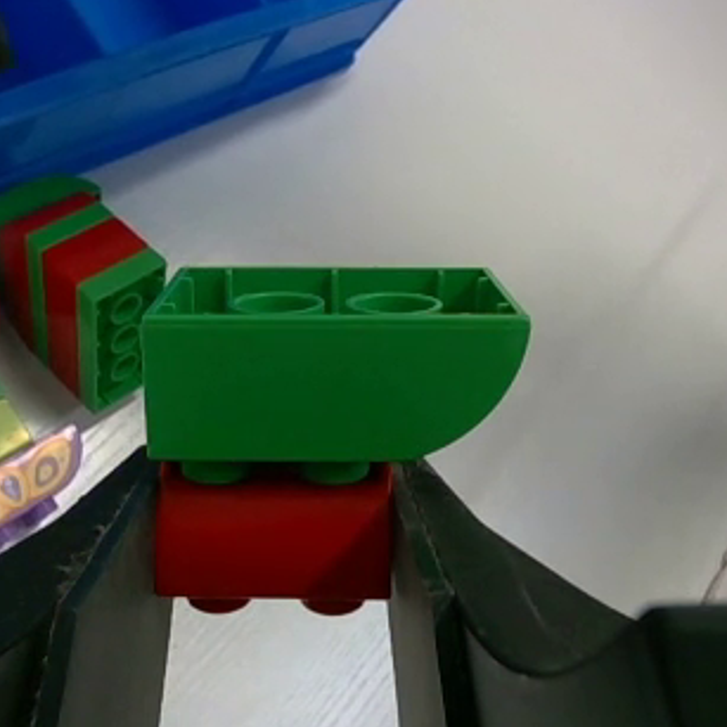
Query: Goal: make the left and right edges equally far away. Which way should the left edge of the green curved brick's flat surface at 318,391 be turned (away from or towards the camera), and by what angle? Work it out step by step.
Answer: Normal (right, down, forward): [0.05, 0.35, -0.93]
Result: 0 degrees
